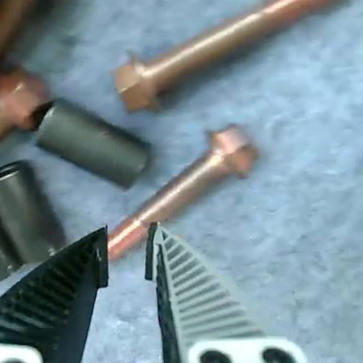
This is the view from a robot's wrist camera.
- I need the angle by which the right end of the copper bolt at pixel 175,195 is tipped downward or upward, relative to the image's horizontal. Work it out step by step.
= Ends: right 248,138; left 104,251
Result: 38 deg up
